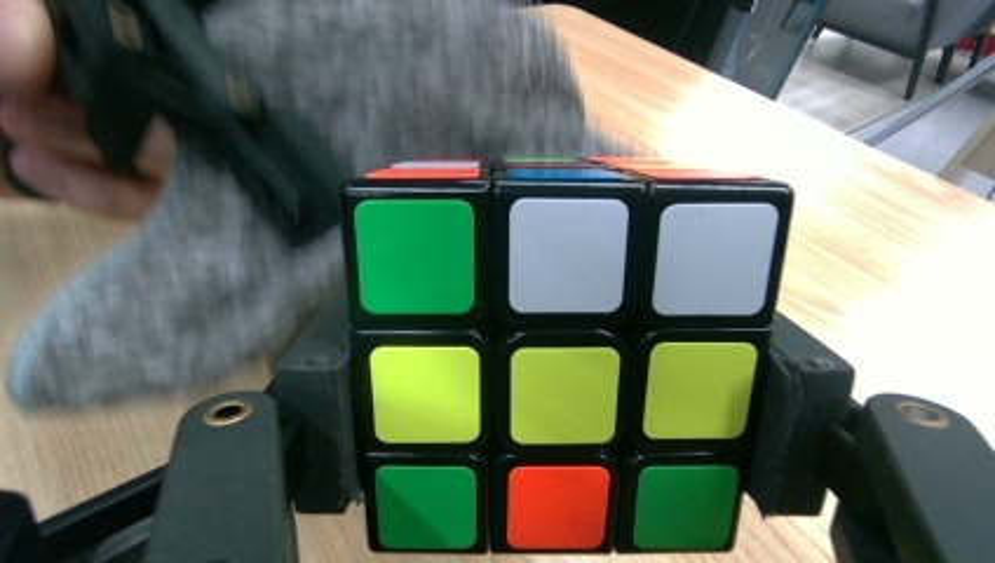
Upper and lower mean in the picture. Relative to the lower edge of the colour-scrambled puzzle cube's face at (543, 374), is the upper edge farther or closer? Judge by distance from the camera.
Closer
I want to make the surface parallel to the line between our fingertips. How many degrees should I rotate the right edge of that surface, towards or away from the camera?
Turn it 1° towards the camera
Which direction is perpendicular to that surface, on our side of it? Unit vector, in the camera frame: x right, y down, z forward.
[0.02, 0.26, -0.97]
